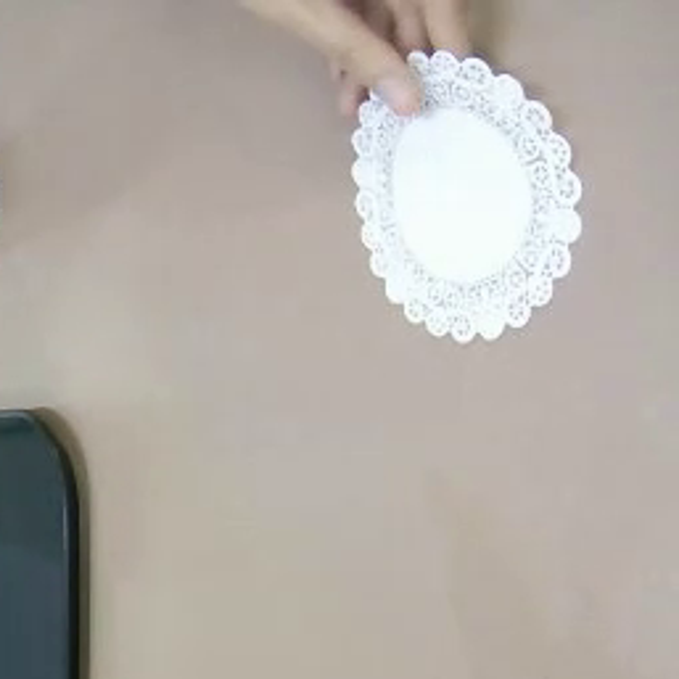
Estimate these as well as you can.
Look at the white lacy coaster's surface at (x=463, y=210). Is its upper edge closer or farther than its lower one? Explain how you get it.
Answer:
Normal (right, down, forward): x=-0.69, y=-0.07, z=-0.72
Result: farther
